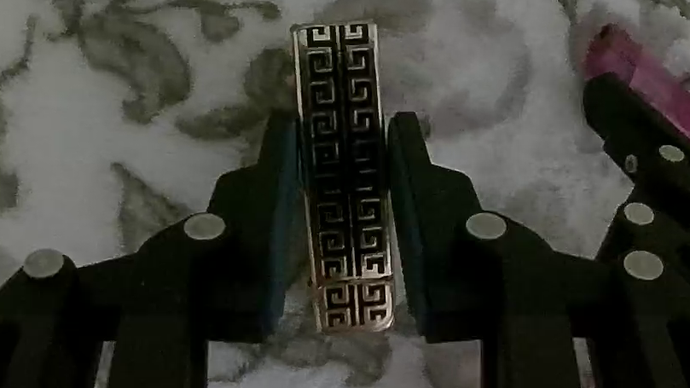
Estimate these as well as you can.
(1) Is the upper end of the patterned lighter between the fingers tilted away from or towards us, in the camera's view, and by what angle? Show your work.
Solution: Ends: upper (335,22); lower (358,331)
Axis, lower to upper (right, down, forward): x=-0.07, y=-0.96, z=-0.26
Result: towards us by 15 deg
